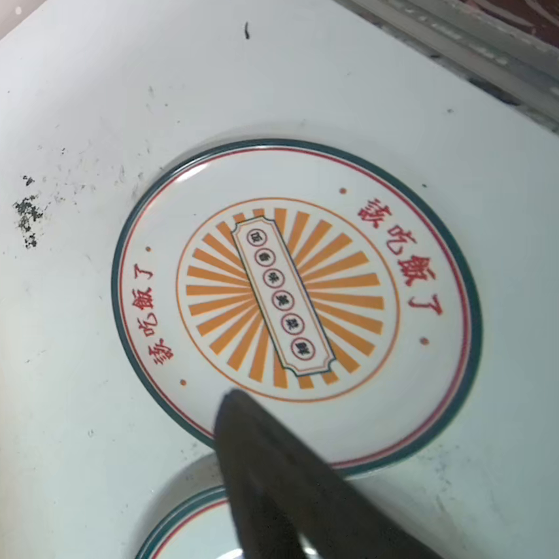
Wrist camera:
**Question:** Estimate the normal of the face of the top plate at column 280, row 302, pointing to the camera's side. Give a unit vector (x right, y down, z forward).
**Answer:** [-0.03, -0.26, -0.96]

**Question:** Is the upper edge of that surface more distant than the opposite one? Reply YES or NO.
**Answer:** YES

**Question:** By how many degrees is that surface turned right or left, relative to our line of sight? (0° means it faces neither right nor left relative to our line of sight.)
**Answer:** Left by 2 deg

